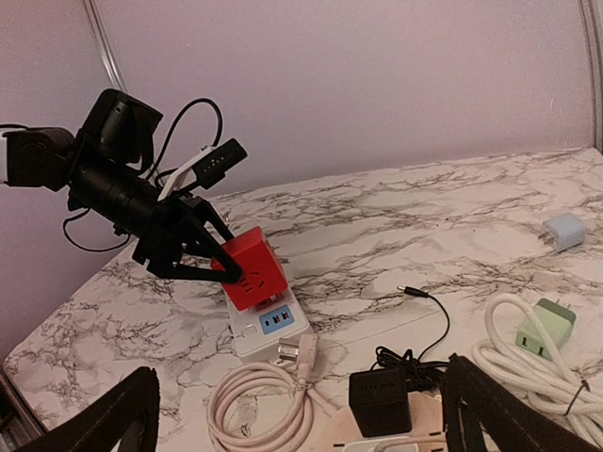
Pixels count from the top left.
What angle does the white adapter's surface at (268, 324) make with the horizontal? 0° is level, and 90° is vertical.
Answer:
8 degrees
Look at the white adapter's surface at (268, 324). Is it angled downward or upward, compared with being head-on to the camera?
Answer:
Upward
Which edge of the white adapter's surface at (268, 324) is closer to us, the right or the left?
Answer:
The right edge
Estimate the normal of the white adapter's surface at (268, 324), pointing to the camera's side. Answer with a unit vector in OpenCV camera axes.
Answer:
x=-0.40, y=-0.77, z=-0.51
